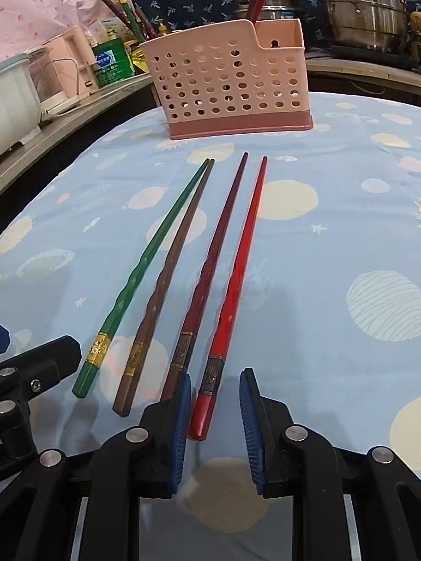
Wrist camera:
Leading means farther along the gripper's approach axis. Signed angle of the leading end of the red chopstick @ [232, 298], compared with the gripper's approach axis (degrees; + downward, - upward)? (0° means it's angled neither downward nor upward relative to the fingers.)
-43
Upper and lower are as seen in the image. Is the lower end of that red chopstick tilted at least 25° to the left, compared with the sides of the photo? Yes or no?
no
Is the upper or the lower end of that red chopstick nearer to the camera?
lower
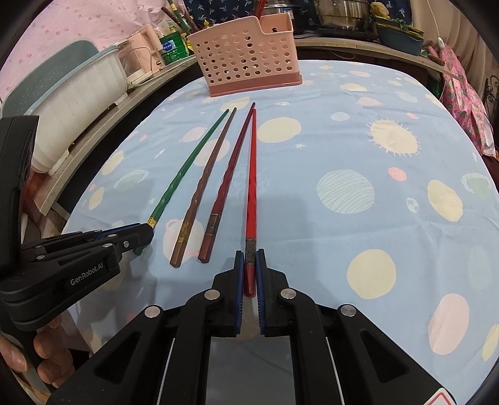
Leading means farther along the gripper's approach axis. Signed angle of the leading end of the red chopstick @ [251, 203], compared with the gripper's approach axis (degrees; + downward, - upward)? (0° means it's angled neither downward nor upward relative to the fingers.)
-39
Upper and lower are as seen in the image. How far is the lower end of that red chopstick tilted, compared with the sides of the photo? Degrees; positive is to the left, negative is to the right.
2
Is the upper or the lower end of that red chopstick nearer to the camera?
lower
